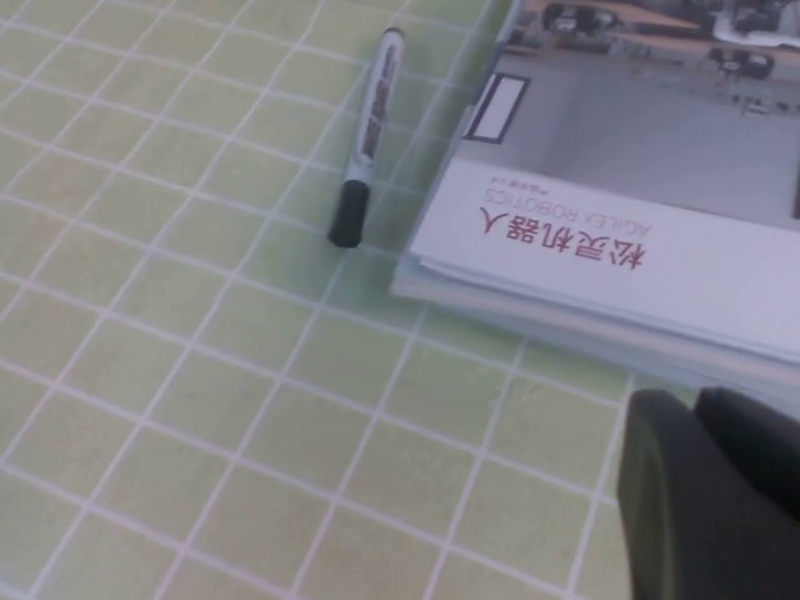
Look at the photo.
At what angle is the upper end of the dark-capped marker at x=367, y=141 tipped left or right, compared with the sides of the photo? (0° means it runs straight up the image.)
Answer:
Right by 13 degrees.
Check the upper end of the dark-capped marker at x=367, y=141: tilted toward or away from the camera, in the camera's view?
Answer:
Away.
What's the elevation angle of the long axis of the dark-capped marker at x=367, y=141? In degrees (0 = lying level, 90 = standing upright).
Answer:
0 degrees.
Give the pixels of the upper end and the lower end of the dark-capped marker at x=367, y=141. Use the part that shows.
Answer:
x=393, y=27 and x=342, y=247
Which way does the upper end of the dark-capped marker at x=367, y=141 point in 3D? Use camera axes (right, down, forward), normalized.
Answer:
[0.15, -0.84, 0.52]
